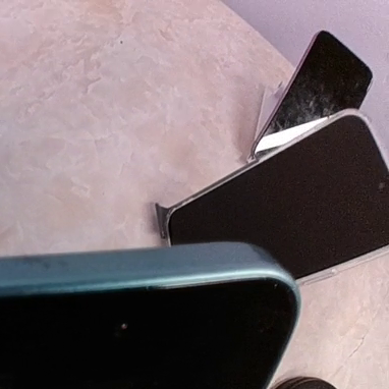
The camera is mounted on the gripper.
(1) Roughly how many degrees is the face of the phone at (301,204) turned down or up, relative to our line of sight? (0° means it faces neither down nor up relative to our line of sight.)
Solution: Up by 14°
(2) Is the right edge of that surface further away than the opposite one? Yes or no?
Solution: No
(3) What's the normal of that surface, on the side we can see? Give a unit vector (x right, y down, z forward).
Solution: [-0.61, -0.24, -0.75]
